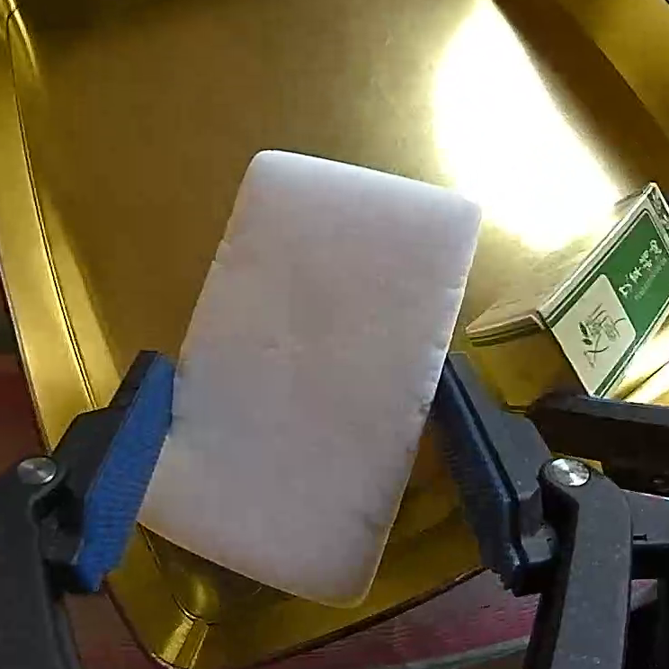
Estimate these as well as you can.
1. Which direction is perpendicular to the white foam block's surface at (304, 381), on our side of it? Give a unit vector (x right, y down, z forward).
(-0.12, -0.14, -0.98)
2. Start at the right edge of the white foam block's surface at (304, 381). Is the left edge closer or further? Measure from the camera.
further
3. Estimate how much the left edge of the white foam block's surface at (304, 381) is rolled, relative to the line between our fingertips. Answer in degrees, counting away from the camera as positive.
11
